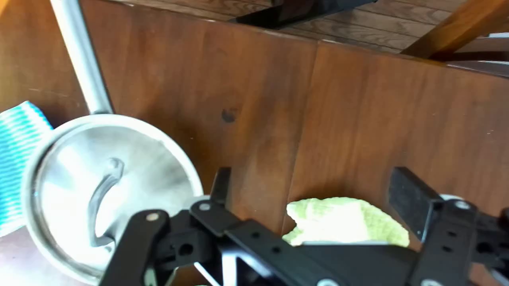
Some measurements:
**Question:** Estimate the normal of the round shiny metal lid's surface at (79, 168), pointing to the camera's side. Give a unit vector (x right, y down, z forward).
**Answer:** x=-0.07, y=0.14, z=-0.99

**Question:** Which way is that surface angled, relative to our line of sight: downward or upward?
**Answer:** Down

